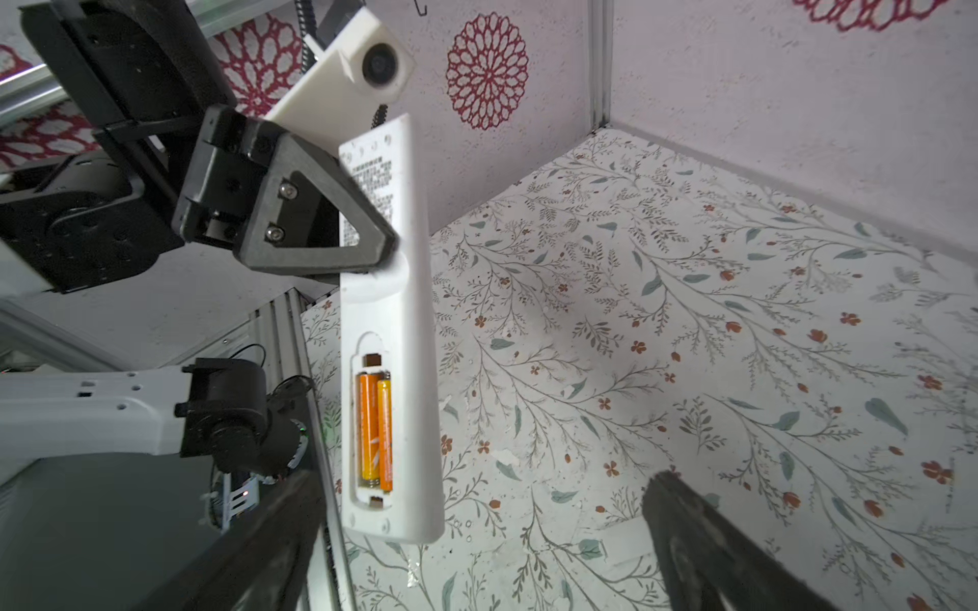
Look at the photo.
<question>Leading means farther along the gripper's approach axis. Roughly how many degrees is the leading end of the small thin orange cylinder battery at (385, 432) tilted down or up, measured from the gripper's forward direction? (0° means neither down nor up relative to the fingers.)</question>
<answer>Up by 54°.</answer>
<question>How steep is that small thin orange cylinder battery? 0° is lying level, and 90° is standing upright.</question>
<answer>32°.</answer>
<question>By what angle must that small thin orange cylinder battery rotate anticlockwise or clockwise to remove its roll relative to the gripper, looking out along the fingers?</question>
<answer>Turn it clockwise by 4°.</answer>
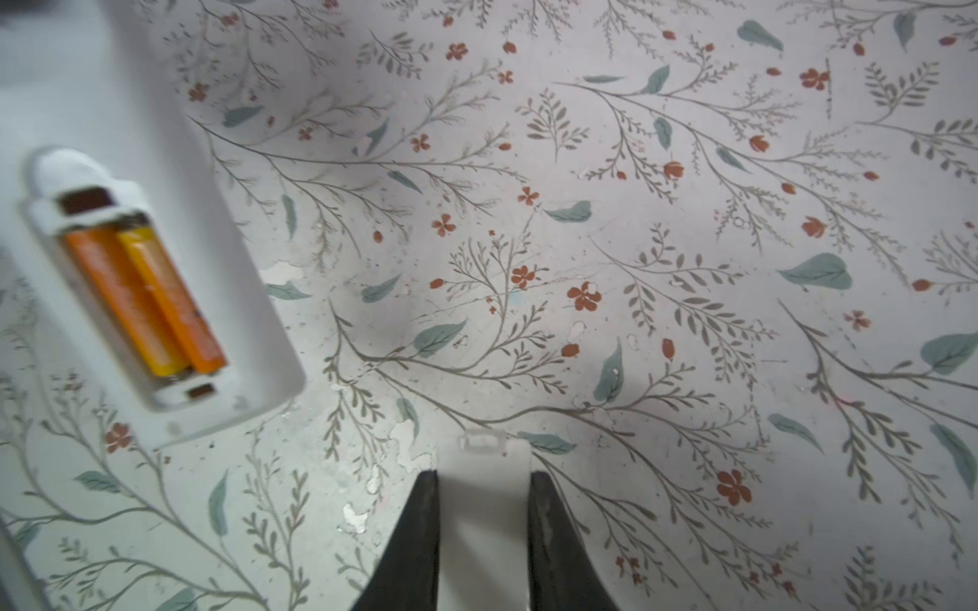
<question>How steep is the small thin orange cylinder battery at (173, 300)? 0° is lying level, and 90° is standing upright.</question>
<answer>35°.</answer>
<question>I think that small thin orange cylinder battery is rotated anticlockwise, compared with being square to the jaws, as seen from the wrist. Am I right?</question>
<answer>Yep.</answer>
